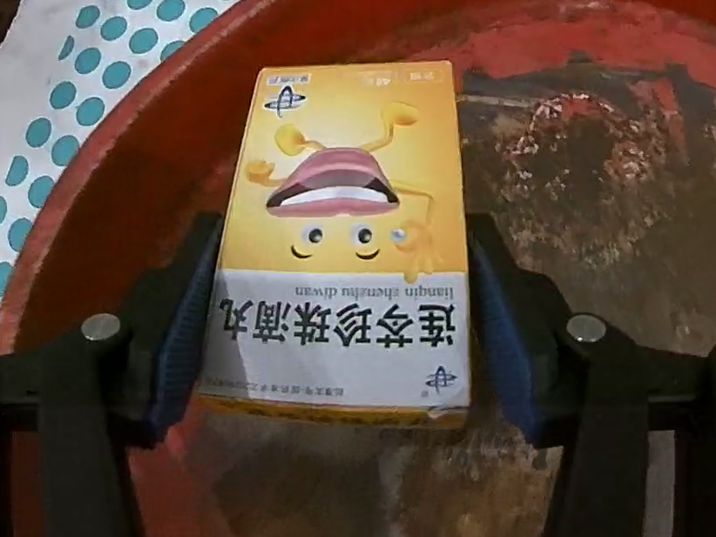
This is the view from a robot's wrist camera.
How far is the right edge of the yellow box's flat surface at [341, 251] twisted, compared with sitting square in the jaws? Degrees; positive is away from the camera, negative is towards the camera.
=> -7
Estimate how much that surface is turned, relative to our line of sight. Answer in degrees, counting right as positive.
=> -7
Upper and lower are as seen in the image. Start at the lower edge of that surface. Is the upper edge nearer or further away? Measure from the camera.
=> further away
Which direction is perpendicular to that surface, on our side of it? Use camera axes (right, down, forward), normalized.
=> x=-0.08, y=-0.33, z=-0.94
